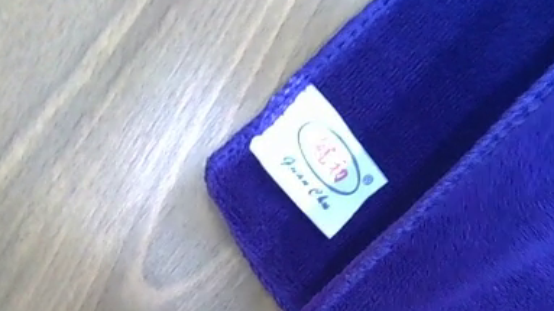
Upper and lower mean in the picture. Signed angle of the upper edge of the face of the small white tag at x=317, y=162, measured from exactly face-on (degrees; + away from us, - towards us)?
-5
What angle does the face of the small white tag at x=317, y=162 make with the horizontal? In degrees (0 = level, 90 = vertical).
2°
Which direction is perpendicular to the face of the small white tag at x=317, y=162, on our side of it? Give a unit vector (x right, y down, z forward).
[0.01, 0.07, -1.00]
